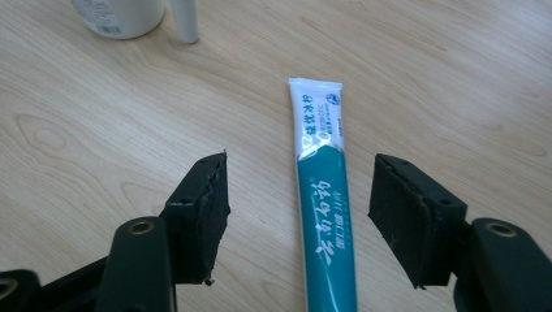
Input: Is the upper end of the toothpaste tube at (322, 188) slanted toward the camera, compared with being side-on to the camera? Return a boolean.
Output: false
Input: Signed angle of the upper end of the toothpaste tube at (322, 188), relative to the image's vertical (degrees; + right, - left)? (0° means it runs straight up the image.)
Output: -4
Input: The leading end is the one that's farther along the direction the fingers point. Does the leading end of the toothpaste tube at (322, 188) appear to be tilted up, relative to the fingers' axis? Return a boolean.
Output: true
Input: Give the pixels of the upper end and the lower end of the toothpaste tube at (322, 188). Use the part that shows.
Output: (314, 75) and (331, 311)
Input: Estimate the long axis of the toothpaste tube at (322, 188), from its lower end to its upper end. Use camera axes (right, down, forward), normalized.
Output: (0.00, -0.89, 0.46)
